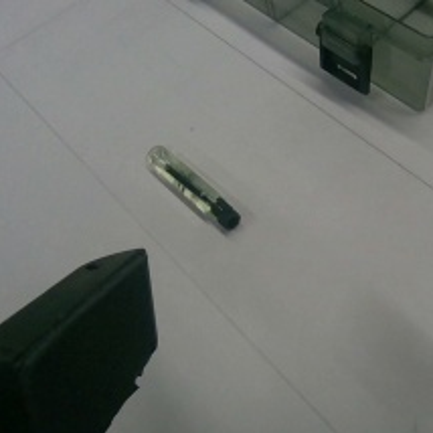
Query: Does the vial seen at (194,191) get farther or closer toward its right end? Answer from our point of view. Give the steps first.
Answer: Ends: right (235,228); left (149,151)
Axis, left to right (right, down, forward): [0.60, 0.55, -0.58]
Result: Closer.
